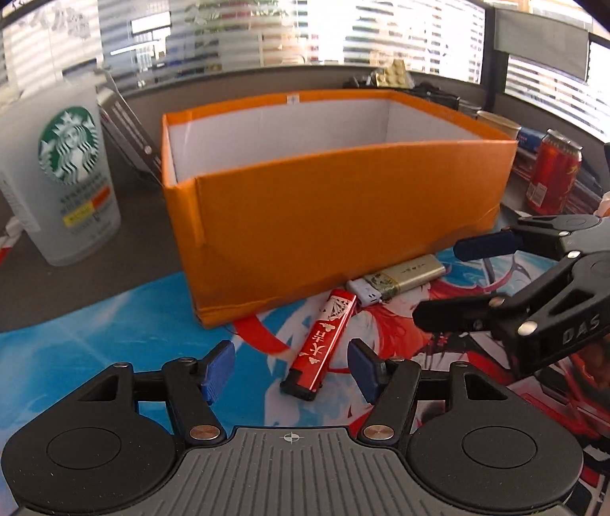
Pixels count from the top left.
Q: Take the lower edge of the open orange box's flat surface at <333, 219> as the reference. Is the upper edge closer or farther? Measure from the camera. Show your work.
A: Normal (right, down, forward): (0.39, 0.58, -0.72)
Result: Closer.
